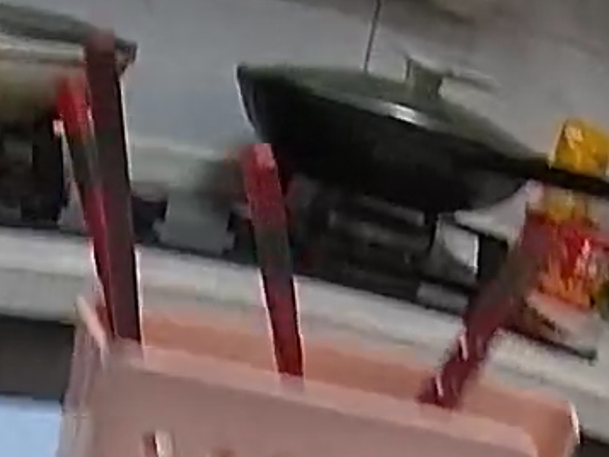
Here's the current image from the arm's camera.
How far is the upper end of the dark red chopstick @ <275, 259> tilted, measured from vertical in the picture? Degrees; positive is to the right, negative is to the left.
-9

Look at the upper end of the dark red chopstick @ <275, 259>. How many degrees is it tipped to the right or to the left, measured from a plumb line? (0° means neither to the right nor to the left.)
20 degrees left

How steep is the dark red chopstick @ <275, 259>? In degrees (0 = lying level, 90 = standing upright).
62 degrees

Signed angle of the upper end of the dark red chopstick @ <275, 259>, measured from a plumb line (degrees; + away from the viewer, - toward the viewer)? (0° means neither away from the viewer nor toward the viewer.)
-21

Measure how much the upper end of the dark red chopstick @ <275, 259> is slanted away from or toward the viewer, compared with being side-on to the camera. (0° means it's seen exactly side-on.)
29 degrees toward

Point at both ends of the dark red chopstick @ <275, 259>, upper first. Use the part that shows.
<255, 144> and <291, 376>

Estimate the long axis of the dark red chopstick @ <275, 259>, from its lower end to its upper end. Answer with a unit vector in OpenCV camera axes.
x=-0.08, y=-0.88, z=-0.46

